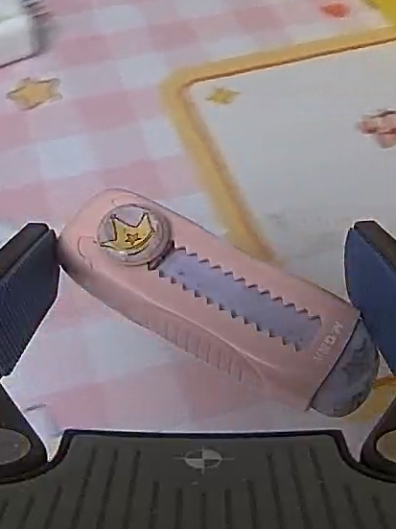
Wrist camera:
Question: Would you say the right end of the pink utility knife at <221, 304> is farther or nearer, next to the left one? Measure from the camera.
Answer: Nearer.

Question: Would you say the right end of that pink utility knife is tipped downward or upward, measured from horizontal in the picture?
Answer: Down.

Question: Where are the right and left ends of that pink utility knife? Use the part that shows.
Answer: <375, 384> and <70, 217>

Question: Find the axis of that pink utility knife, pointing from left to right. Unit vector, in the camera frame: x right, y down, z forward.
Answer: (0.85, 0.47, -0.25)

